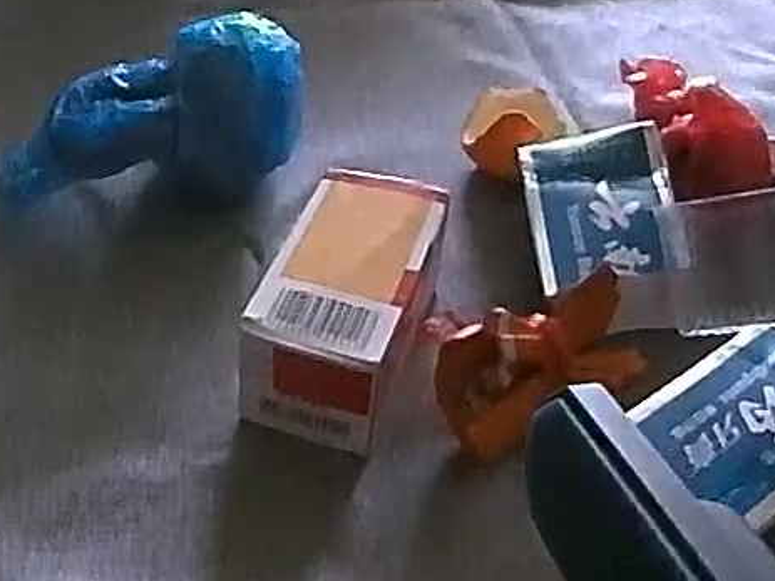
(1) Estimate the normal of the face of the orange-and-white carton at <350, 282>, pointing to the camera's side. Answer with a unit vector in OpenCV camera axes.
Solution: (0.03, -0.67, -0.74)
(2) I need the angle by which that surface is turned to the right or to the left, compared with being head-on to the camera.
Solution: 1° right
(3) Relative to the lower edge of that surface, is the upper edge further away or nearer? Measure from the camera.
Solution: further away
